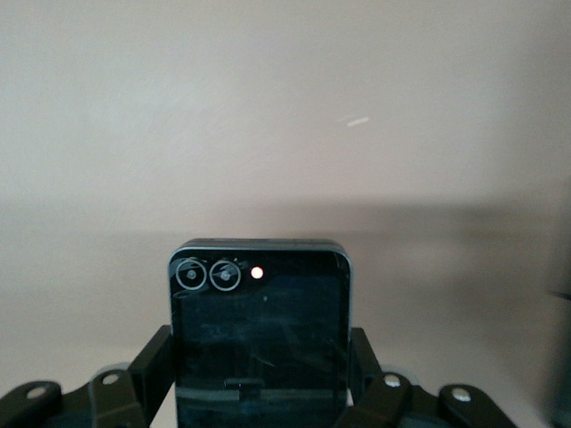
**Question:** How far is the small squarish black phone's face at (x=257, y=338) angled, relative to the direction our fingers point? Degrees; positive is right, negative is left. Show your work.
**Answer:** Normal (right, down, forward): x=-0.01, y=0.12, z=-0.99
Fingers: x=0.00, y=-0.11, z=0.99
Result: -1

